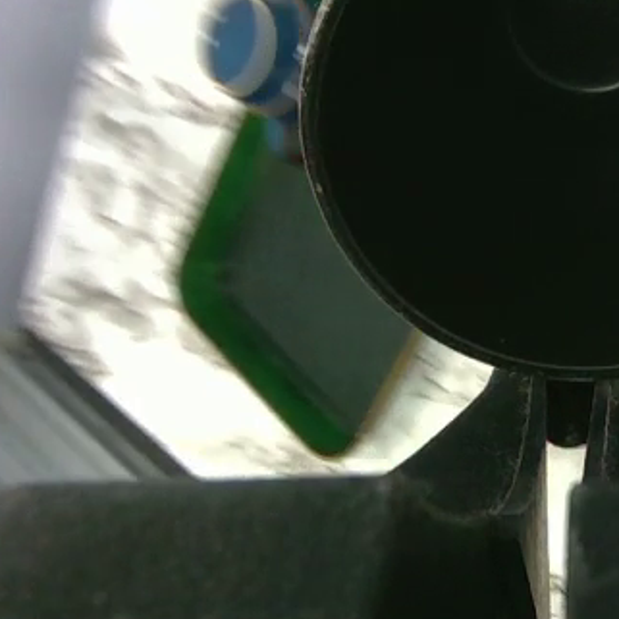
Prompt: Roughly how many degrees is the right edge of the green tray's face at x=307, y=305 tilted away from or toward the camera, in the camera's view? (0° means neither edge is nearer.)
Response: 48° toward.

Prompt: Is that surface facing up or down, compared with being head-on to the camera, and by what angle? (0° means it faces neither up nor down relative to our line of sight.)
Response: 6° down.

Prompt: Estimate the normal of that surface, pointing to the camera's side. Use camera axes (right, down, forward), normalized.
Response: (-0.74, 0.07, -0.67)

